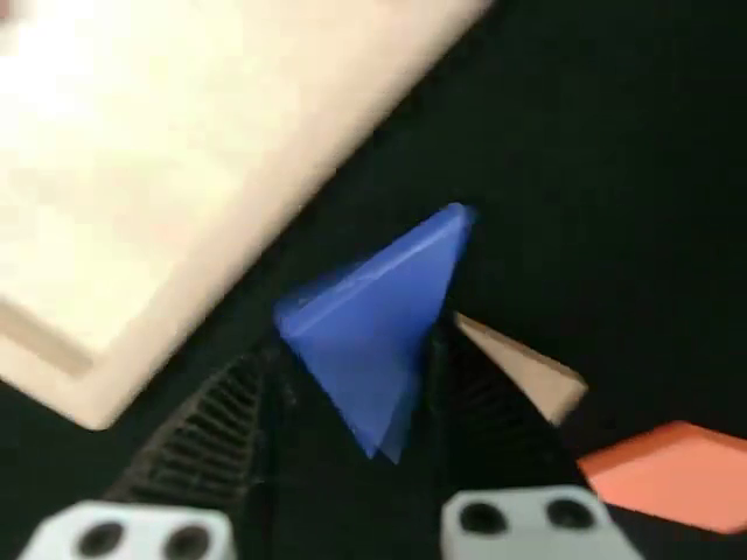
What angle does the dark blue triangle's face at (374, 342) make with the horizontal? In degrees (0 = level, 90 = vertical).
2 deg
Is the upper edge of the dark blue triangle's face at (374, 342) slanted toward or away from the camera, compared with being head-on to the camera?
toward
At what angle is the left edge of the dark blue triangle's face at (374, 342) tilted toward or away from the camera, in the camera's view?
4 deg toward
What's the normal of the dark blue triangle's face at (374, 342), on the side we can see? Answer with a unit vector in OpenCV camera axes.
(0.06, 0.38, -0.92)
